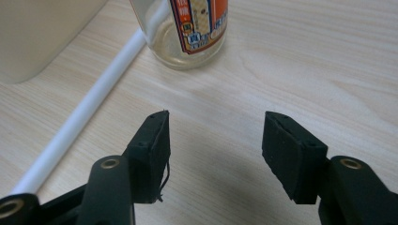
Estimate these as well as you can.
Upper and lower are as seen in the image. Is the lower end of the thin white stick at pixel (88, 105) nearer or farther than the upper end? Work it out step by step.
Ends: lower (20, 196); upper (143, 32)
Axis, upper to lower (right, down, forward): [-0.42, 0.83, -0.36]
Result: Nearer.
